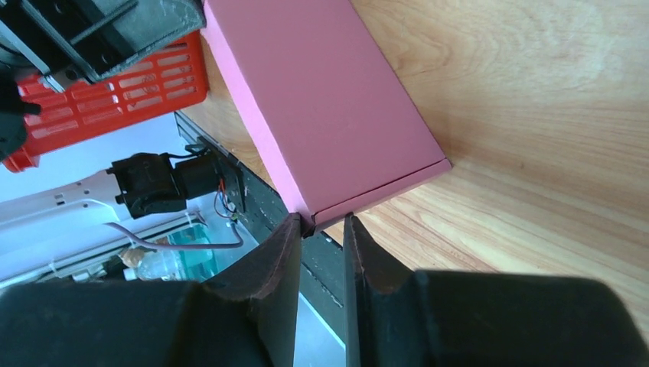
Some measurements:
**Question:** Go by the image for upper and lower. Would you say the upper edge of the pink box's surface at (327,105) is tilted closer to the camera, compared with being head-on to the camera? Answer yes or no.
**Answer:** No.

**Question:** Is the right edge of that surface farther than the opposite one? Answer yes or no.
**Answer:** Yes.

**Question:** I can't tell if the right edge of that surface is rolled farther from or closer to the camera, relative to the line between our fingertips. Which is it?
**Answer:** Farther from the camera.

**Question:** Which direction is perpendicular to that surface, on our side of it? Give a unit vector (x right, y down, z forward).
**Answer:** [0.29, -0.36, -0.89]

